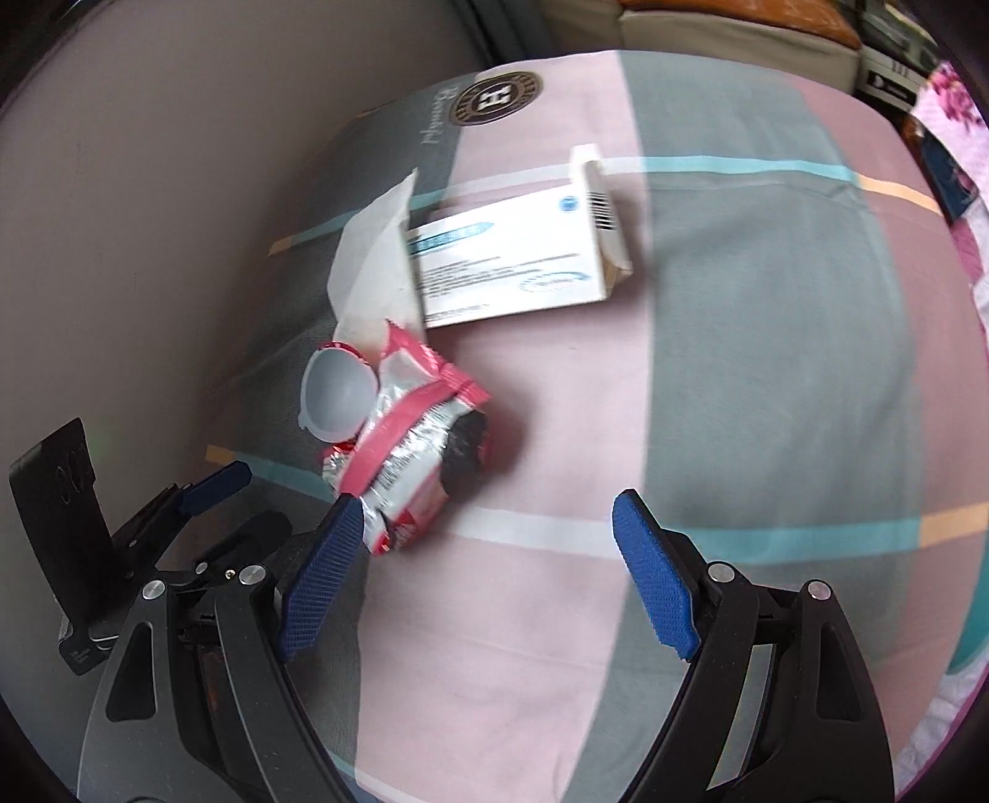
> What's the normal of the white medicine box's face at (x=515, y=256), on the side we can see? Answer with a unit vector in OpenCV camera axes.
[-0.42, 0.00, -0.91]
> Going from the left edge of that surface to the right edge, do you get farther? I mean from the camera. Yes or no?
no
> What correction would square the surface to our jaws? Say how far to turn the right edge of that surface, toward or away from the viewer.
turn it away from the viewer by 26°
